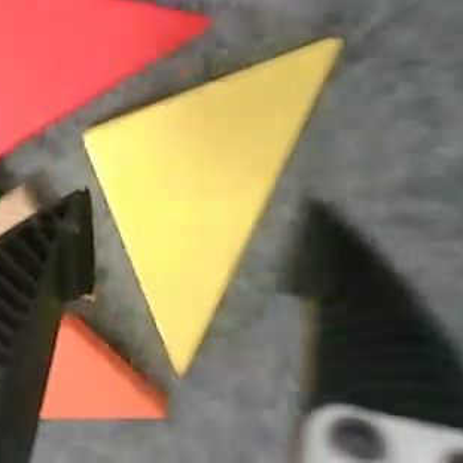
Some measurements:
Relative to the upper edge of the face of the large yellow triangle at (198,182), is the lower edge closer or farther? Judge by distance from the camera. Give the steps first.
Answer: Normal (right, down, forward): [0.17, 0.29, -0.94]
Result: Farther.
